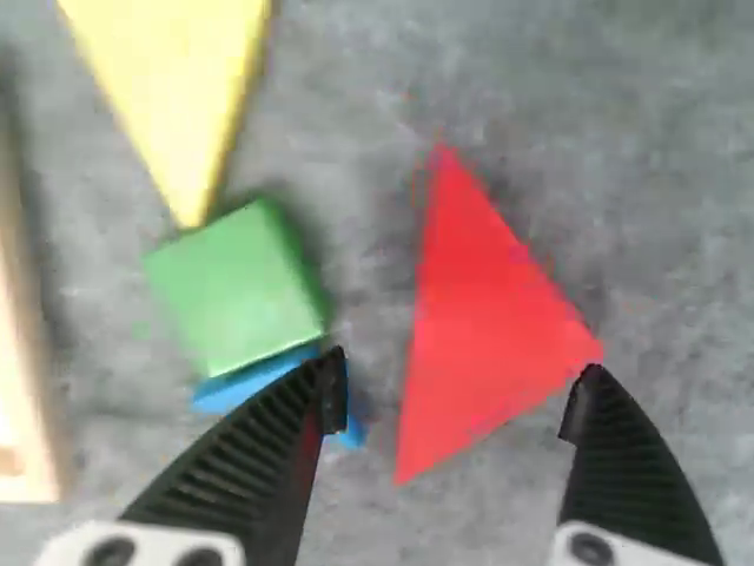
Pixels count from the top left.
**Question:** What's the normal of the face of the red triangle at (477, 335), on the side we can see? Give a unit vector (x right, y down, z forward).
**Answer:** [-0.09, 0.39, -0.92]

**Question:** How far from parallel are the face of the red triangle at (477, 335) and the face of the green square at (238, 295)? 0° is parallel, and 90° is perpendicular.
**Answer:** 6°

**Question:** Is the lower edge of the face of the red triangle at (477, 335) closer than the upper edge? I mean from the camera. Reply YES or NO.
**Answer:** NO

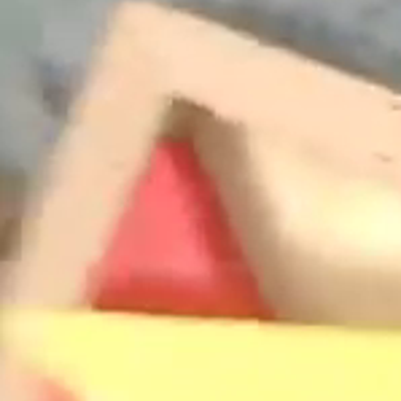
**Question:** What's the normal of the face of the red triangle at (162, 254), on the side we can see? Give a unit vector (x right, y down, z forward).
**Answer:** [-0.50, 0.06, -0.87]

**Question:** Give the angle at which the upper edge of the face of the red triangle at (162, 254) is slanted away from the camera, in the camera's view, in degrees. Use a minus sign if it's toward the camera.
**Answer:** -6

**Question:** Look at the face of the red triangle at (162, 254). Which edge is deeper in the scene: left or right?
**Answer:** the left edge

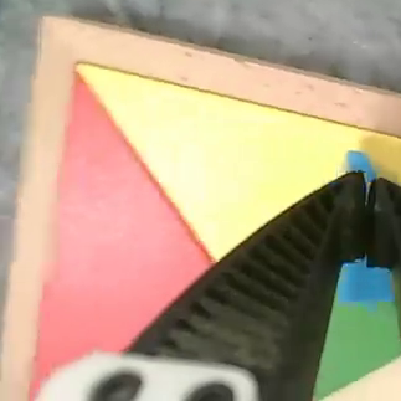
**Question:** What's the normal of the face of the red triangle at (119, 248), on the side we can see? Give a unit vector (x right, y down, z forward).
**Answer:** [-0.34, 0.30, -0.89]

